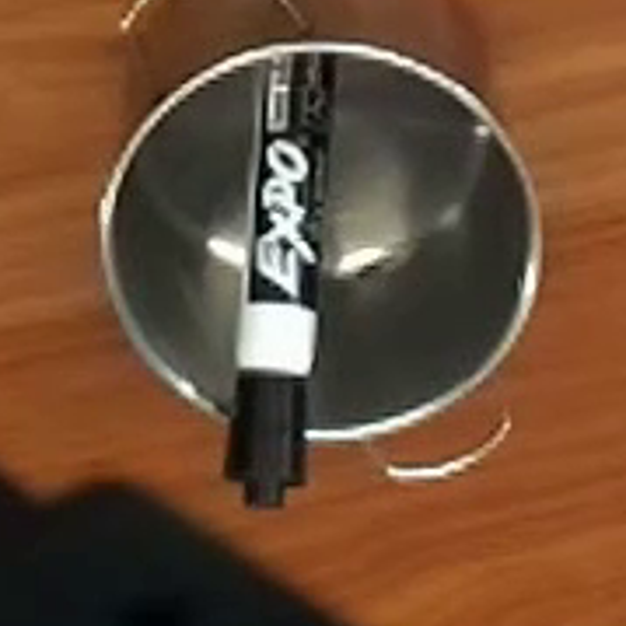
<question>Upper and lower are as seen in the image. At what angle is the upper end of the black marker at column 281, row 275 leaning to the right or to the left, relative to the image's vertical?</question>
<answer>5 deg right</answer>
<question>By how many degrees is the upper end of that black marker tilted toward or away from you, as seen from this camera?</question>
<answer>6 deg away</answer>
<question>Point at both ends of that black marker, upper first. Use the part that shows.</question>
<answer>column 300, row 52 and column 261, row 506</answer>
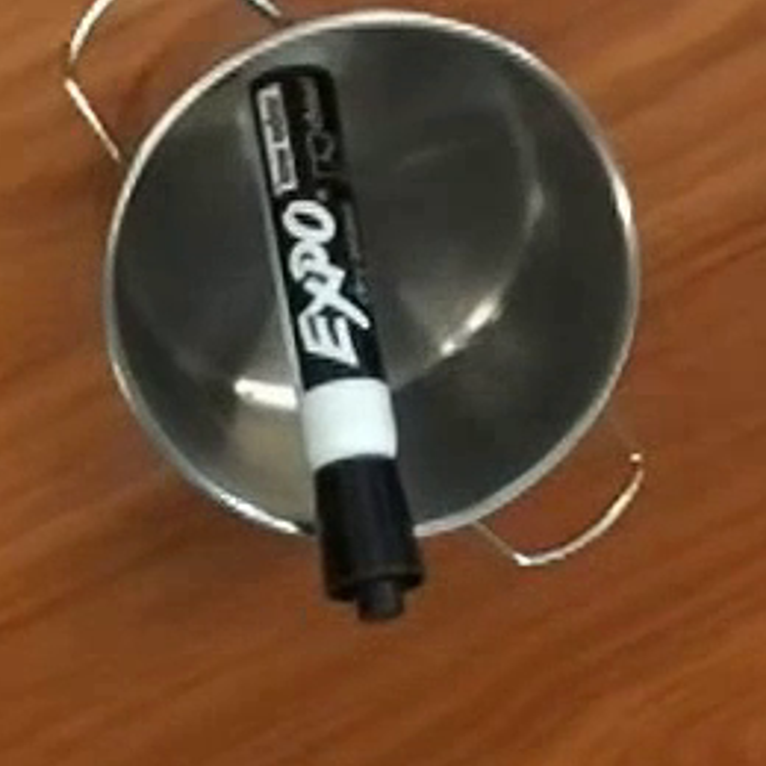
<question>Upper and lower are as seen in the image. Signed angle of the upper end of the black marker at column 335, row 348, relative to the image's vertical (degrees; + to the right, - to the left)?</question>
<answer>-10</answer>
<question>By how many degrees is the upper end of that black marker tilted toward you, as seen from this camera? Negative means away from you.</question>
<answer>-19</answer>
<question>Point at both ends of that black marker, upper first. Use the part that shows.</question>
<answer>column 285, row 67 and column 383, row 619</answer>
